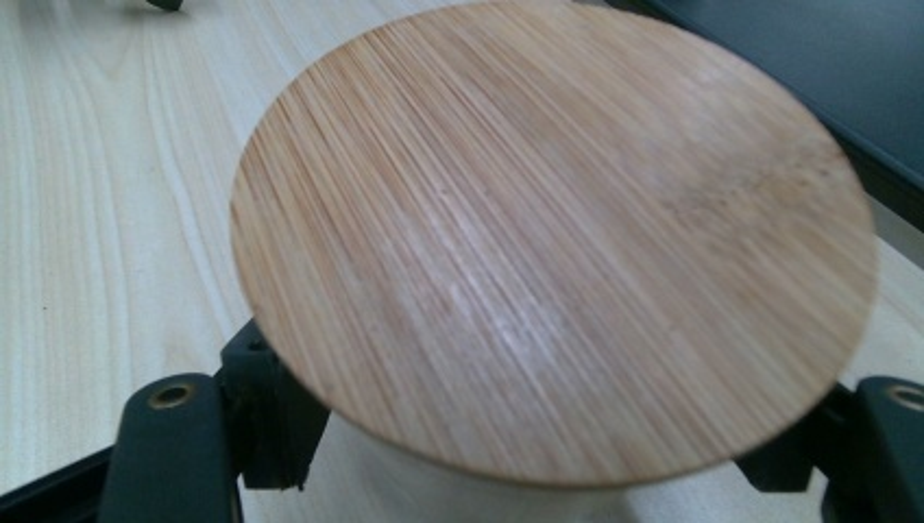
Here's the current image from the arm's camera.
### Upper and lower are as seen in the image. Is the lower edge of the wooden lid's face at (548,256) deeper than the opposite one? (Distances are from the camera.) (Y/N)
N

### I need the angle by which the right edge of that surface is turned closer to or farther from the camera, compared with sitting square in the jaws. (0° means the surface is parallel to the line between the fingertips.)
1° closer to the camera.

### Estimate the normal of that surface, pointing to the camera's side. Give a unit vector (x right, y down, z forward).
[-0.01, -0.52, -0.86]

